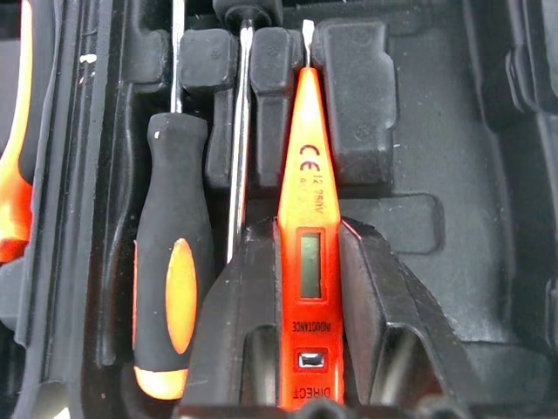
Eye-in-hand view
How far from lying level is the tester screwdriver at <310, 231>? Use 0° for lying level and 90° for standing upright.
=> 2 deg
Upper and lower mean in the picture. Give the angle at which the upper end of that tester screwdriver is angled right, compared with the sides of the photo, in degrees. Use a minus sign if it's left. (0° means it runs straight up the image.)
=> -2
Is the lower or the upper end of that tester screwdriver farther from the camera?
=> upper
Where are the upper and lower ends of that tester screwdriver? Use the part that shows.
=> <304, 64> and <314, 408>
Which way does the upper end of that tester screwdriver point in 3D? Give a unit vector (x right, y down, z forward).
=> (-0.01, -0.98, 0.19)
